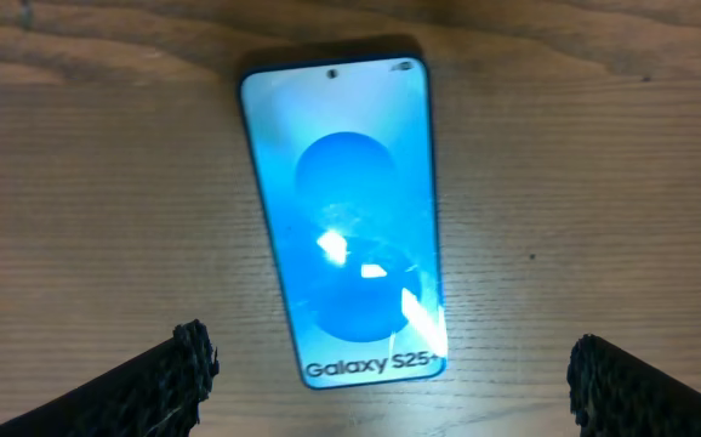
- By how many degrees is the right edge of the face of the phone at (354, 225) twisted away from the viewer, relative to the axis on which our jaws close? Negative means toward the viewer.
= 4
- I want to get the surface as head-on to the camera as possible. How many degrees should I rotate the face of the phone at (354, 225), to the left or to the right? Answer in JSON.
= {"turn": "right", "degrees": 1}
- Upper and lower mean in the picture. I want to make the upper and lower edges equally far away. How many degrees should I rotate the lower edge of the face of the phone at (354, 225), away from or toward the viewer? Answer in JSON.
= {"turn": "toward", "degrees": 21}
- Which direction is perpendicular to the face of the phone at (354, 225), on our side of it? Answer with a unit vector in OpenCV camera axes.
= (-0.03, 0.35, -0.94)
